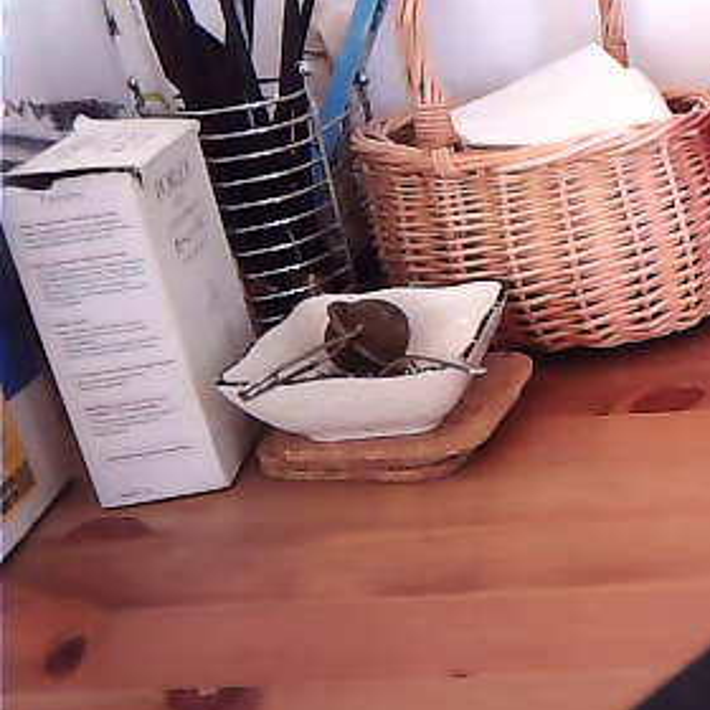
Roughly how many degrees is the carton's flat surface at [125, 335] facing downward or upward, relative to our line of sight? 28 degrees down
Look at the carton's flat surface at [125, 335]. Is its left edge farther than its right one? yes
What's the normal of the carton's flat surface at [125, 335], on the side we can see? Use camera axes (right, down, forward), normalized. [-0.11, 0.47, -0.87]
